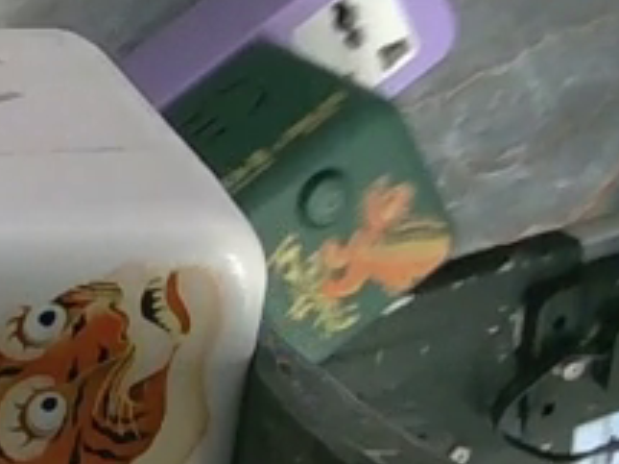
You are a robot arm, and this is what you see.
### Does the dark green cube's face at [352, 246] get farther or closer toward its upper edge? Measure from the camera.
closer

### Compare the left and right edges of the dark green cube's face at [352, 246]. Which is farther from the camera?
right

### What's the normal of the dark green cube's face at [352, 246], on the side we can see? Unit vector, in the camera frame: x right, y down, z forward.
(0.54, 0.39, -0.74)

